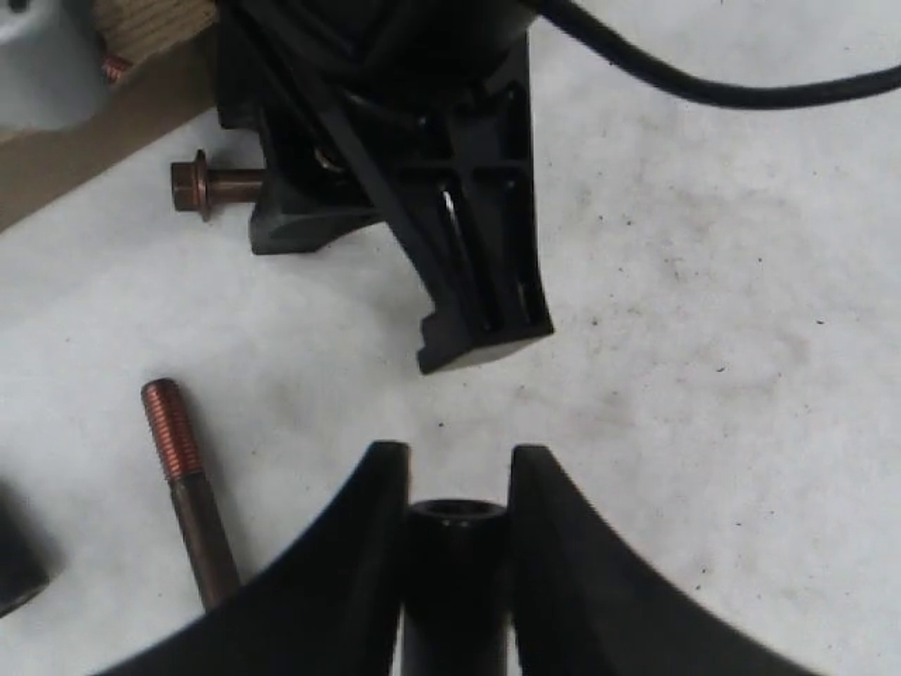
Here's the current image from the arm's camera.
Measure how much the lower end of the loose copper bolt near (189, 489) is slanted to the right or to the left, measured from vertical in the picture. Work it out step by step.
Ends: lower (222, 604); upper (158, 379)
Result: Right by 16°.
